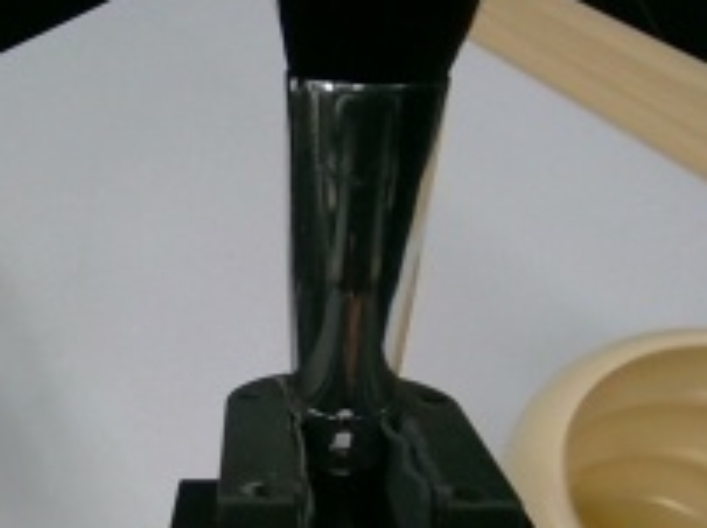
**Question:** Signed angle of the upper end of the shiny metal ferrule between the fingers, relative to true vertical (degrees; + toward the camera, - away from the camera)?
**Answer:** -20

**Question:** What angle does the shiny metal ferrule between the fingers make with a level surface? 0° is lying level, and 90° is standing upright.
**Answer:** 68°.

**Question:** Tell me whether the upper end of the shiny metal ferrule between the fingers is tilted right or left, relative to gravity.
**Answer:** Right.

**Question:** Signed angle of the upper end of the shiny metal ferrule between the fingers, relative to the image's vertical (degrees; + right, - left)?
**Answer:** 5

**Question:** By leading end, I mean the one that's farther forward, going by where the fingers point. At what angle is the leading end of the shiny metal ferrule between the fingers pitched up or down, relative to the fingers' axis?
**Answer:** Down by 72°.

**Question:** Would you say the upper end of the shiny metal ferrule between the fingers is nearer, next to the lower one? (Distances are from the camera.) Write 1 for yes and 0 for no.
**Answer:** 1

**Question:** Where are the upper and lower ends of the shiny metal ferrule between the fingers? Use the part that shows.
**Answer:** <373, 80> and <340, 471>

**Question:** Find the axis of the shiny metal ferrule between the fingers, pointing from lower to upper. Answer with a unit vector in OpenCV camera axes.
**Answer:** (0.07, -0.89, -0.45)

